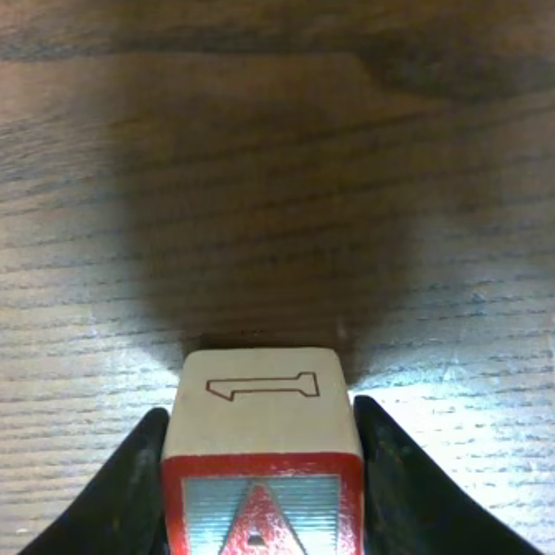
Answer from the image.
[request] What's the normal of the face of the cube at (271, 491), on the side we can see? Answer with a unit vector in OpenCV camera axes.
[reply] [0.03, 0.24, -0.97]
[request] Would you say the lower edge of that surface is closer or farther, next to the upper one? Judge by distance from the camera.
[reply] farther
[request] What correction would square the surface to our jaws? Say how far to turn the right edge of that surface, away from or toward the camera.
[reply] turn it away from the camera by 1 deg
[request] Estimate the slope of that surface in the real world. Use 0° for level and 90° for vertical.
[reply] 10 deg
